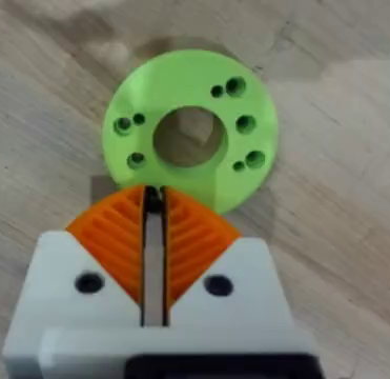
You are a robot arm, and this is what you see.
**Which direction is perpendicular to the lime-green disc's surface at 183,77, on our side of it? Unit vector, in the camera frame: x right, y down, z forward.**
[0.12, 0.37, -0.92]

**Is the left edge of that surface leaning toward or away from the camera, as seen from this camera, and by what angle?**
5° toward

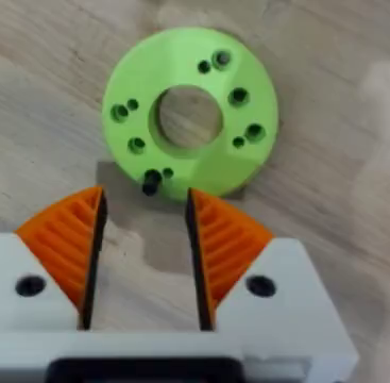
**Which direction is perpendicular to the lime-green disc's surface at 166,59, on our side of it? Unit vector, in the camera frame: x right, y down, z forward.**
[-0.08, 0.39, -0.92]

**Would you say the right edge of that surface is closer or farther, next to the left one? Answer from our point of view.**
closer

